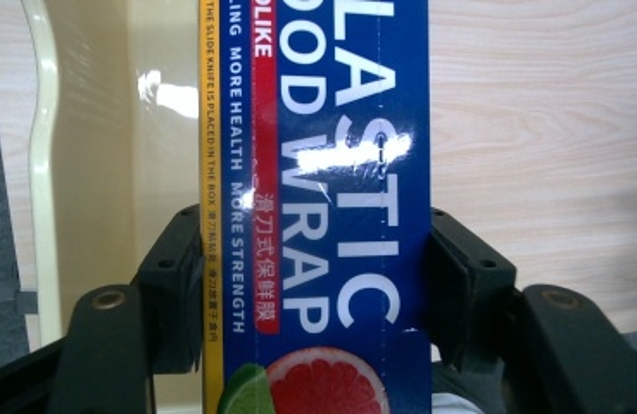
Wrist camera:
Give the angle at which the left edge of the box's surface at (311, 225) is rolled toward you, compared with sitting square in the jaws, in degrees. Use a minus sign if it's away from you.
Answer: 5
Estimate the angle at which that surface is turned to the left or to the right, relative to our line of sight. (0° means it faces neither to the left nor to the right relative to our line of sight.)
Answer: To the right by 11 degrees
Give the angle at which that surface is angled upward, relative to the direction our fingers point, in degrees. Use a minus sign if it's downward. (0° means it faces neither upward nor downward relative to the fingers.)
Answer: 19
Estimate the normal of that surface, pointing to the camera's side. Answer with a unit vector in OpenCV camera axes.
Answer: x=0.21, y=-0.03, z=-0.98
